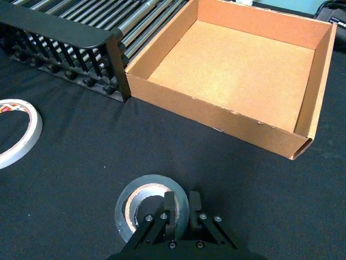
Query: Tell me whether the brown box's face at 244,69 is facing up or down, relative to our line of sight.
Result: Up
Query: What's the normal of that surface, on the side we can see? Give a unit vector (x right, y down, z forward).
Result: (-0.04, -0.56, -0.83)
